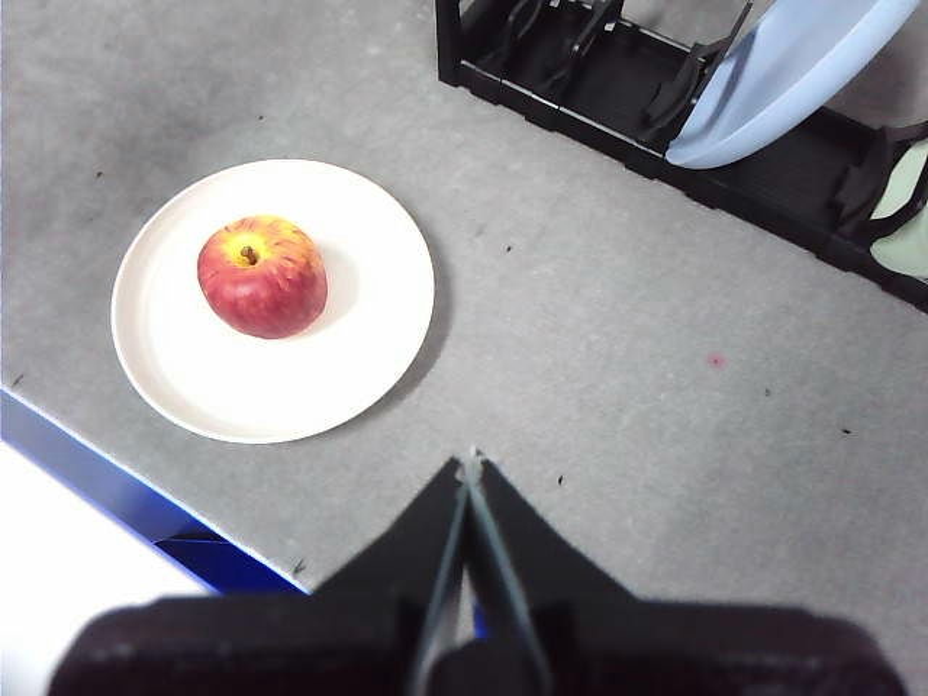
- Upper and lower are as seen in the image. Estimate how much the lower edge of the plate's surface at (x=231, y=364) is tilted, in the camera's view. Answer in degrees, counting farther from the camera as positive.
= -20
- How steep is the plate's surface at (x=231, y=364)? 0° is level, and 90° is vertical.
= 1 degree
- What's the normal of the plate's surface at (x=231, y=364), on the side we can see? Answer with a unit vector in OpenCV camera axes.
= (0.01, -0.36, -0.93)
